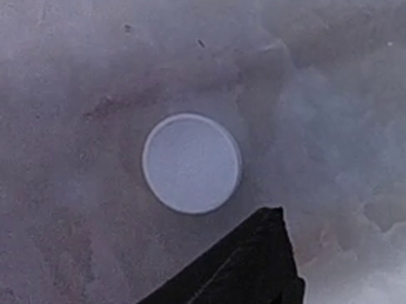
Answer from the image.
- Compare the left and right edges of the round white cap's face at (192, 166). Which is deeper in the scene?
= left
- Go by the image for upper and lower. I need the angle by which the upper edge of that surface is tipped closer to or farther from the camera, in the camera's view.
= 2 deg farther
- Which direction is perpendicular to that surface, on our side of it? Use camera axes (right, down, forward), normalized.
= (-0.12, -0.06, -0.99)
